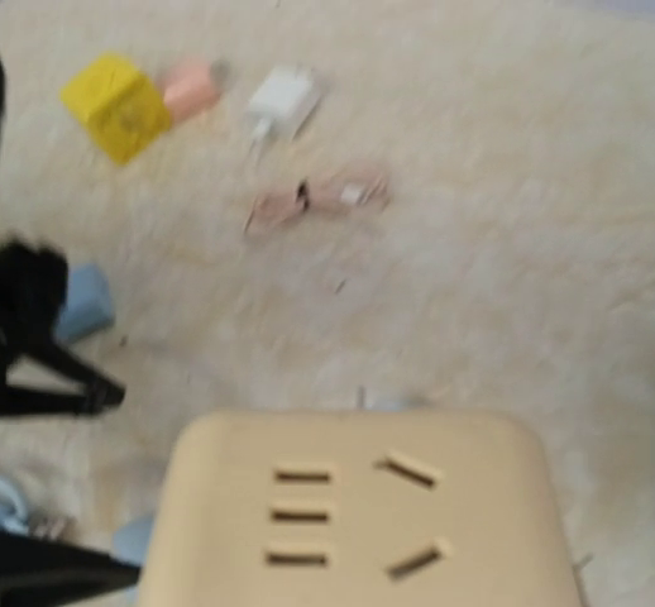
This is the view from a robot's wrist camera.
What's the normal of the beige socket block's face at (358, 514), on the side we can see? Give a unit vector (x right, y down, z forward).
[0.01, -0.85, -0.52]
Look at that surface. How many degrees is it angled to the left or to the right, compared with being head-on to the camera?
To the right by 3 deg.
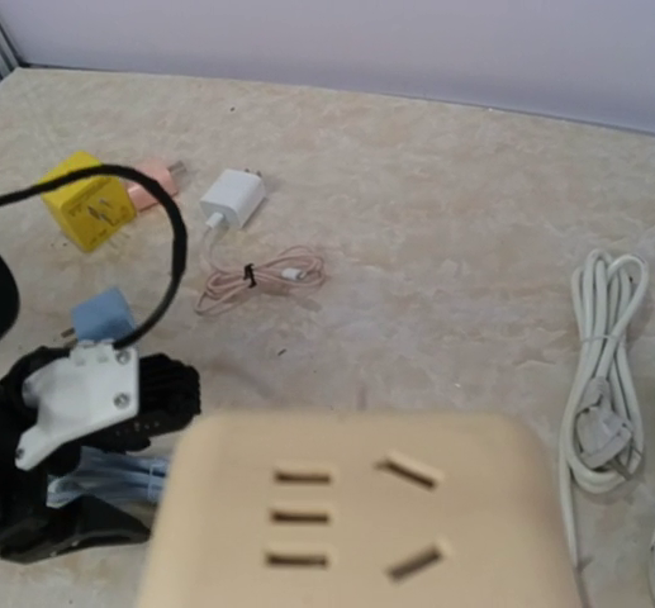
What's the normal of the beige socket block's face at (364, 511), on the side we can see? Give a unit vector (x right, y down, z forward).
[-0.04, -0.79, -0.61]
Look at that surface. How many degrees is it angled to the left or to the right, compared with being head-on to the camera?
0 deg.
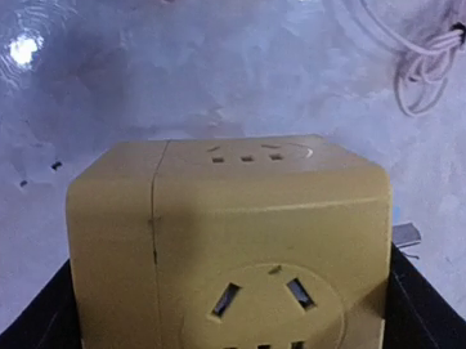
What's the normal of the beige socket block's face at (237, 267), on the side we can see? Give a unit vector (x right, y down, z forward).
[0.06, 0.23, -0.97]
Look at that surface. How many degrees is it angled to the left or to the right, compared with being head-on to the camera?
To the right by 5 deg.
